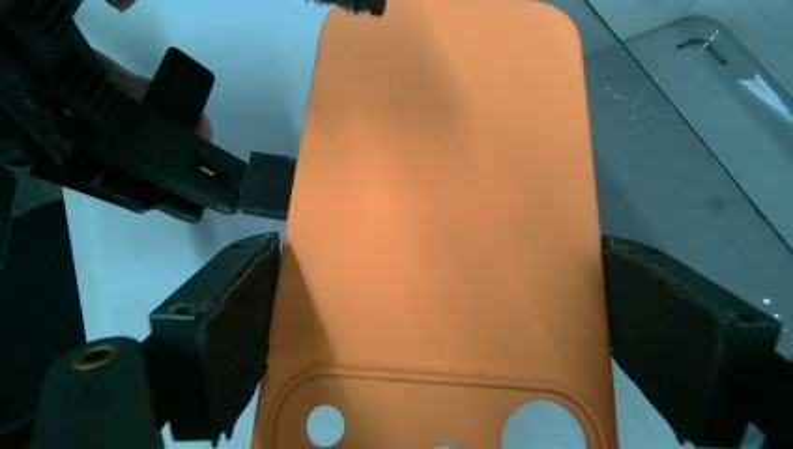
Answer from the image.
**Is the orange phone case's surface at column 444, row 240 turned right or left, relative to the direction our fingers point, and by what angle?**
Left by 2 degrees.

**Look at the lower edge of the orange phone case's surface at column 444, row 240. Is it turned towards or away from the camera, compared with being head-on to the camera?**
Towards the camera.

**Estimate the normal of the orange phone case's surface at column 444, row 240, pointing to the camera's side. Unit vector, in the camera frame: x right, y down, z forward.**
(-0.02, -0.29, -0.96)

